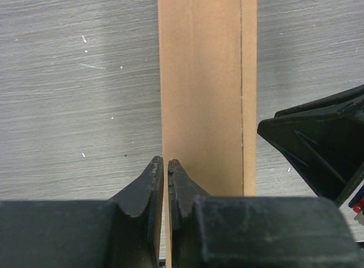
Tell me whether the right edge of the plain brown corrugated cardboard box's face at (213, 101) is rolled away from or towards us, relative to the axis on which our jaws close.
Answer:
towards us
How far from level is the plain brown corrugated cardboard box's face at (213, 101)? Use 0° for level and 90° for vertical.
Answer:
5 degrees
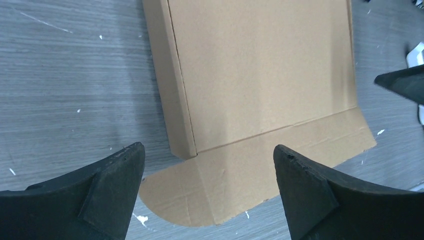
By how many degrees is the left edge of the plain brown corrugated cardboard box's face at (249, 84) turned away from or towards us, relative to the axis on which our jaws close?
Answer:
towards us by 28 degrees
